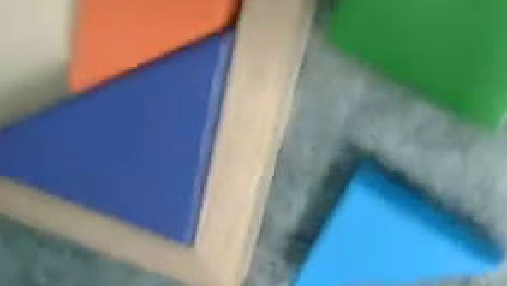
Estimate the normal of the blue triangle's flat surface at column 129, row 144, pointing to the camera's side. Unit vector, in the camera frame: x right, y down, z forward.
[-0.38, 0.38, -0.84]
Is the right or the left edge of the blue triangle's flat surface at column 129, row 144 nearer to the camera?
the right edge
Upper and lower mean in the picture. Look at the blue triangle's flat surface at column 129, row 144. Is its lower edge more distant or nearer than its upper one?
more distant
